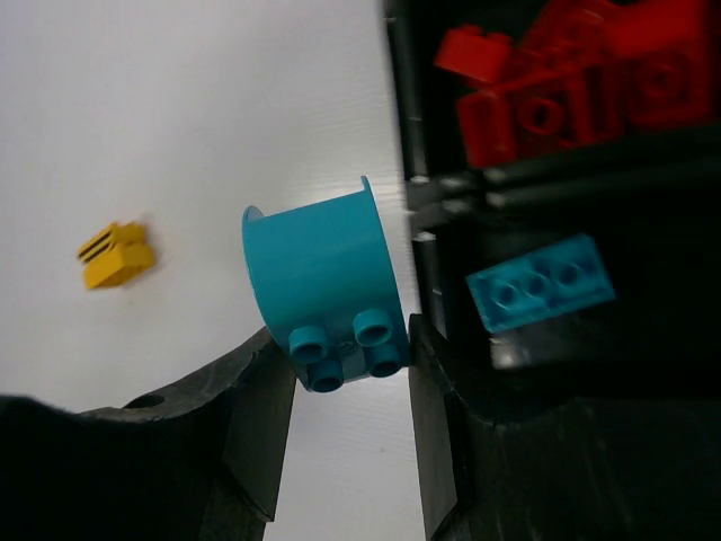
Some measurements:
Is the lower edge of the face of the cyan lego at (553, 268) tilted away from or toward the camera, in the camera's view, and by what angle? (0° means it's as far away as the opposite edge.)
Away from the camera by 2 deg.

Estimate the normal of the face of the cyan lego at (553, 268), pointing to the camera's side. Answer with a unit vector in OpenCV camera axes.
x=-0.40, y=0.04, z=-0.91

